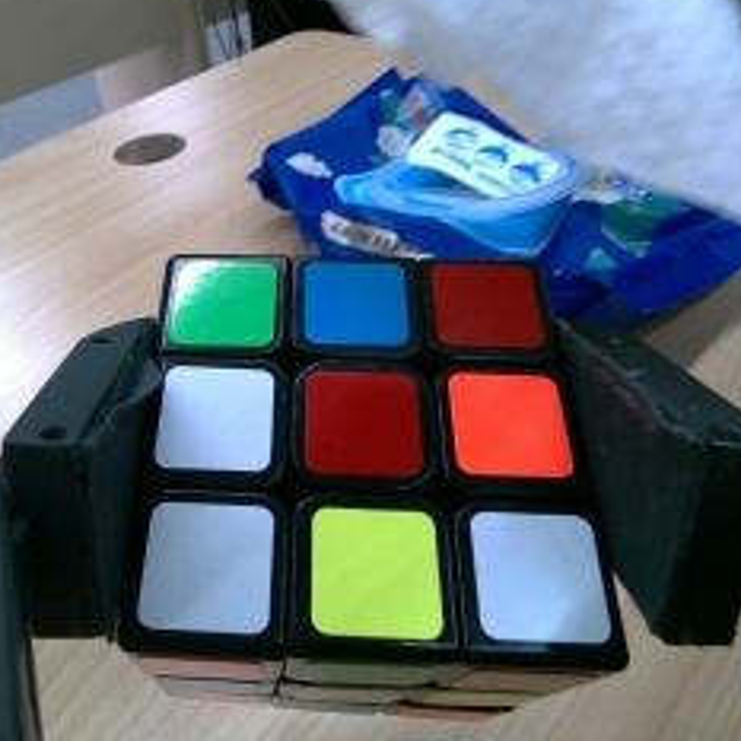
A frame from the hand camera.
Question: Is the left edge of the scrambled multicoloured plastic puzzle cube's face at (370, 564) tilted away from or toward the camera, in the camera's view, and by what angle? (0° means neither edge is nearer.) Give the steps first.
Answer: Normal (right, down, forward): [0.09, -0.48, -0.87]
Result: 5° toward

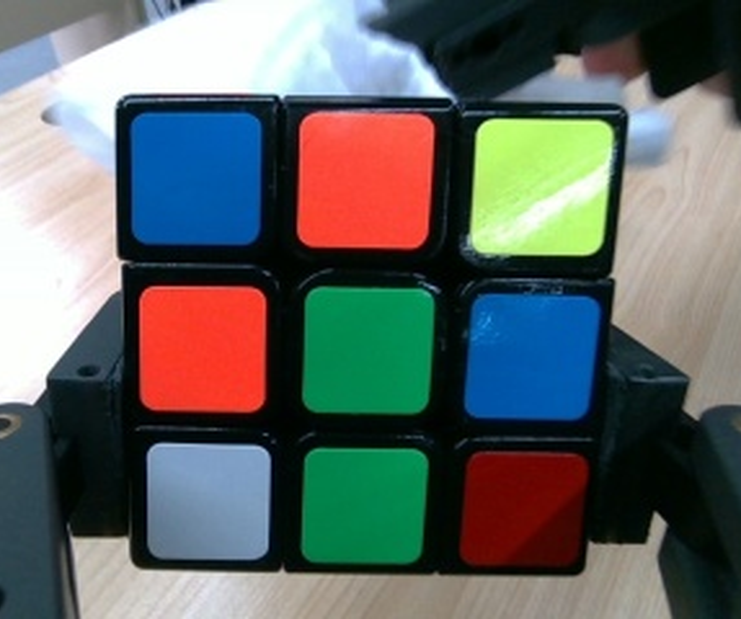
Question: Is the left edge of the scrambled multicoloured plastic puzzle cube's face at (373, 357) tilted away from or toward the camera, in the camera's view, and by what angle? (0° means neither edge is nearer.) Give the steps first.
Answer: Normal (right, down, forward): [0.10, 0.19, -0.98]
Result: 6° toward

